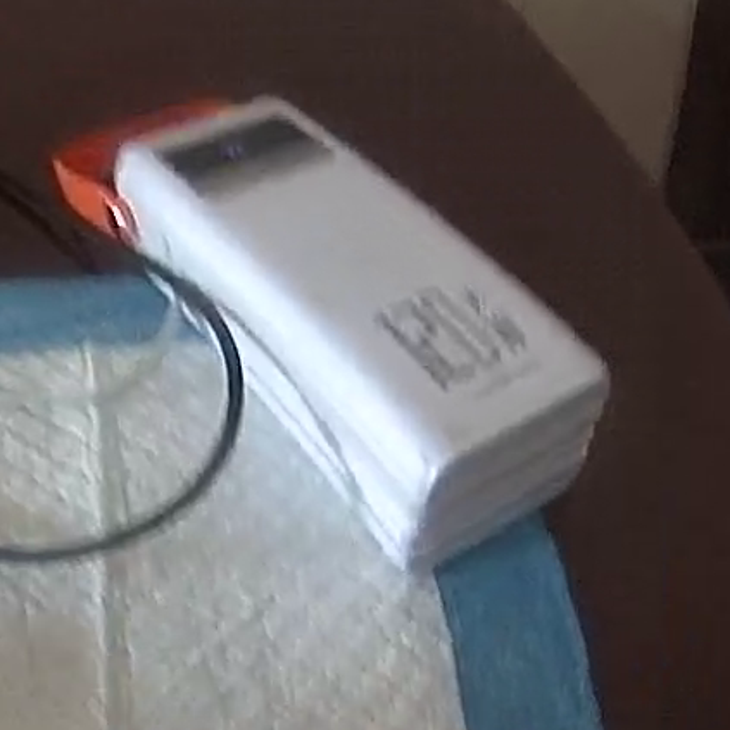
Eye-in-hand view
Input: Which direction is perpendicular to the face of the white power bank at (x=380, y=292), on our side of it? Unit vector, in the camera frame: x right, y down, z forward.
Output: [0.11, -0.73, -0.67]
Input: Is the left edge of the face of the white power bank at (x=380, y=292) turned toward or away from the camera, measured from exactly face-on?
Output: Toward
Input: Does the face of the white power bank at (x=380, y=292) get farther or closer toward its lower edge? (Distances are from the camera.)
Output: Closer
